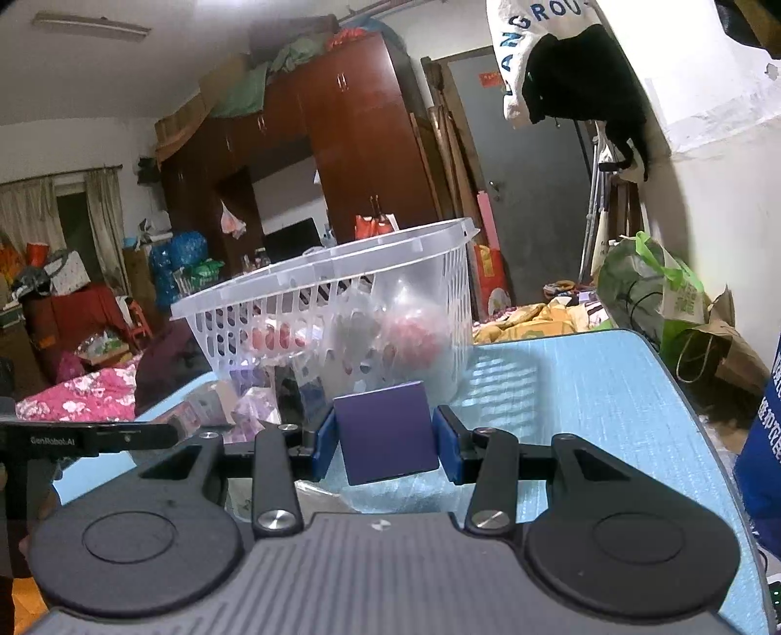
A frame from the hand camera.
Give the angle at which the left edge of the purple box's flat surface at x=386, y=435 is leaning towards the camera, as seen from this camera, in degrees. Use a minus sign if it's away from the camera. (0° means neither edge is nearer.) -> -2
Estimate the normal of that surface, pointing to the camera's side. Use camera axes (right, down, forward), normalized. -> (-0.03, -0.24, -0.97)
